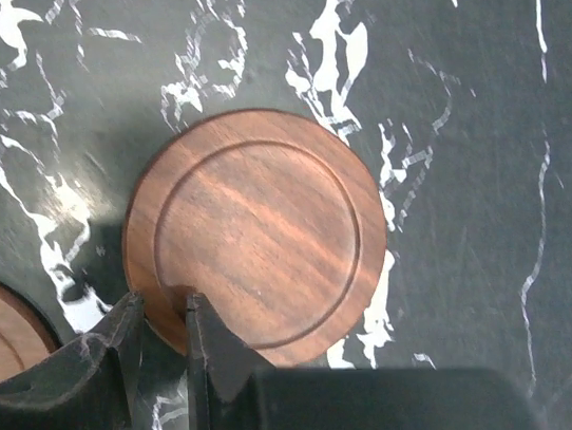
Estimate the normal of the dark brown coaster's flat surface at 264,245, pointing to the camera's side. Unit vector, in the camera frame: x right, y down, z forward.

x=0.28, y=0.13, z=-0.95

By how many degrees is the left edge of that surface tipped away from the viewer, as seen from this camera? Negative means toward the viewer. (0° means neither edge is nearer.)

-14

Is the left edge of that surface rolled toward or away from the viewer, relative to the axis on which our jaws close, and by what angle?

3° toward the viewer

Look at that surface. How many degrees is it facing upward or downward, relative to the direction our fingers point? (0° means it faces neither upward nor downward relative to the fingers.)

38° upward

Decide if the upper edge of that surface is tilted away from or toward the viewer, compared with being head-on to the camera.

toward the viewer

